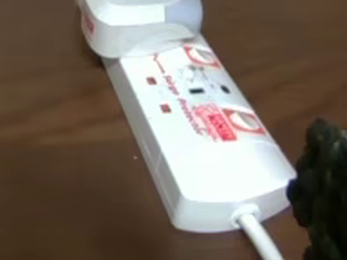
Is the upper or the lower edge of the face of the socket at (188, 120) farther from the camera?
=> Upper.
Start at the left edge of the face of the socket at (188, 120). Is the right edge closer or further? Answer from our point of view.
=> Further.
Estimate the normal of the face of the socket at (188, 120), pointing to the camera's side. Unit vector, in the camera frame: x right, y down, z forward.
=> (0.14, -0.69, -0.71)
